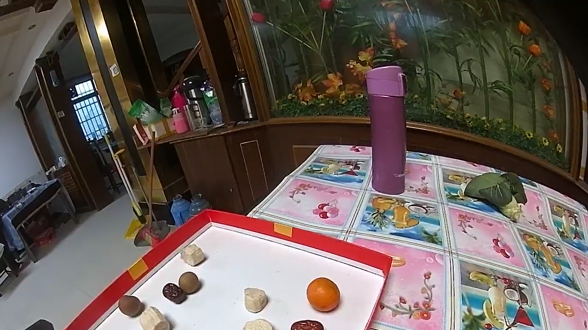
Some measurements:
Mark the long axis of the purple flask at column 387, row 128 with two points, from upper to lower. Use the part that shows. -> column 381, row 64 and column 387, row 194
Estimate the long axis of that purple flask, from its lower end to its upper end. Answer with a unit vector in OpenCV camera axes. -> x=-0.12, y=-0.93, z=-0.34
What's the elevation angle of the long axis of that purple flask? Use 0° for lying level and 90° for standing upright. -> 87 deg
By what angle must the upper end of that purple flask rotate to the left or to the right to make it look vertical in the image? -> turn it 2 deg right
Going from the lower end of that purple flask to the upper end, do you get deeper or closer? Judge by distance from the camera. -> closer
